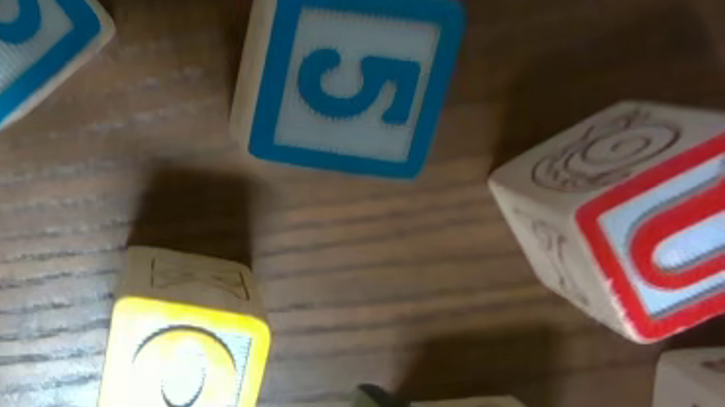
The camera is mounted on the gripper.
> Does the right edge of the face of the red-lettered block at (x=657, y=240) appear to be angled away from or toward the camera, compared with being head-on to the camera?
away from the camera
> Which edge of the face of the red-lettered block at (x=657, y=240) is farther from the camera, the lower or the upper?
the lower edge
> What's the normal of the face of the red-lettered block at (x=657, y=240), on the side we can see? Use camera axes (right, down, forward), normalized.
(0.28, 0.24, -0.93)
